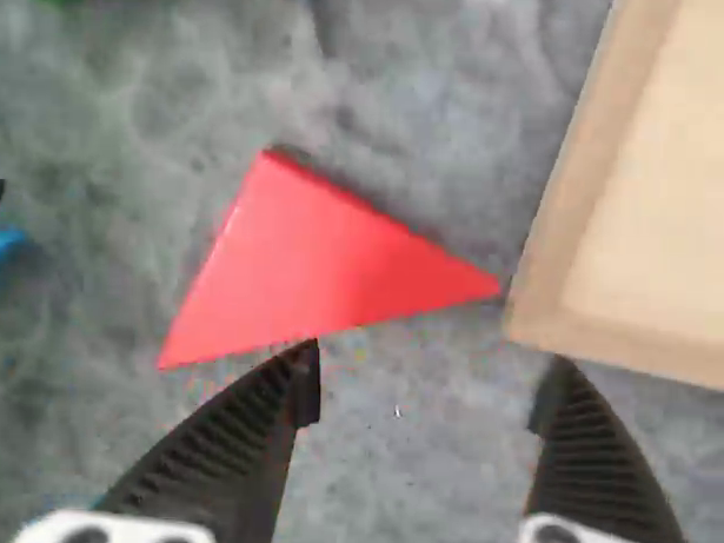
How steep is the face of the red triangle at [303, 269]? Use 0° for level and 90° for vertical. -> 2 degrees.
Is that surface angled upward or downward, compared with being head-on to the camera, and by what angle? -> 19 degrees down.
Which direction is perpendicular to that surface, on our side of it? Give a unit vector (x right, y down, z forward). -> x=-0.06, y=0.32, z=-0.94
